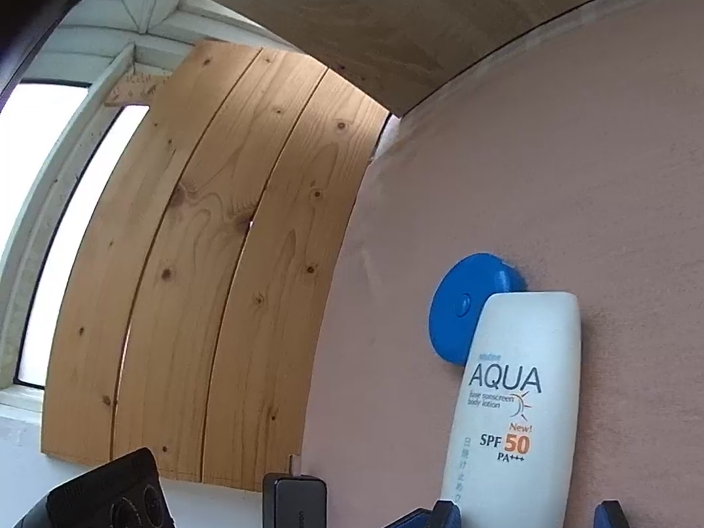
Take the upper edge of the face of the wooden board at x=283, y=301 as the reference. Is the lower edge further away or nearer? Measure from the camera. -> nearer
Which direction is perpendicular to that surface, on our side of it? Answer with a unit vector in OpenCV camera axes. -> (0.20, -0.32, -0.93)
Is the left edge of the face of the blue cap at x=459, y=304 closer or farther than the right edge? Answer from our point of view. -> farther
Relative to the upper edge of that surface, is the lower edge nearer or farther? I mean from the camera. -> nearer
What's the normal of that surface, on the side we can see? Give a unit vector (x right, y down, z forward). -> (-0.88, -0.29, -0.37)
